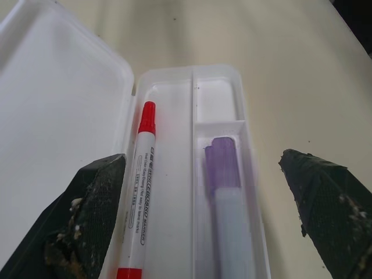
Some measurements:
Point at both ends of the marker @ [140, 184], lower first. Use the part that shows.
[130, 278] and [150, 101]
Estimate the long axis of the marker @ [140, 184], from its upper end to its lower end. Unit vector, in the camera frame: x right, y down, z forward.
[-0.01, 0.87, -0.50]
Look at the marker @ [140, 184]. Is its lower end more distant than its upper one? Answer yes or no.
no
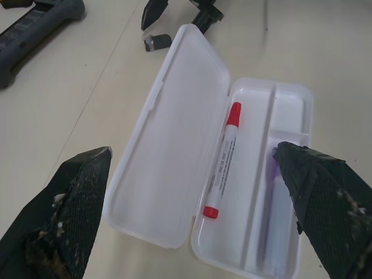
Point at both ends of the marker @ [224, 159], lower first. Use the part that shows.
[209, 217] and [238, 102]
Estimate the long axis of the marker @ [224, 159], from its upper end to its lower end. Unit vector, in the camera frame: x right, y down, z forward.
[-0.29, 0.88, -0.37]
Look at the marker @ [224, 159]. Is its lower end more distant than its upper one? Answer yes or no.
no
